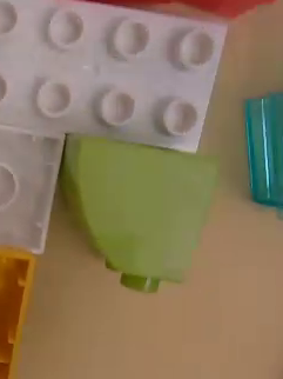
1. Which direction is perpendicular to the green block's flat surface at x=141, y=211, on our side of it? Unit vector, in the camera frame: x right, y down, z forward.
[0.24, 0.12, -0.96]
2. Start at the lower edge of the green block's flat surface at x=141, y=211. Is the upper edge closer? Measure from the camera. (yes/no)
Yes
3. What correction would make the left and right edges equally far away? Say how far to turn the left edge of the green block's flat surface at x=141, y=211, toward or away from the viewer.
Turn it 14° away from the viewer
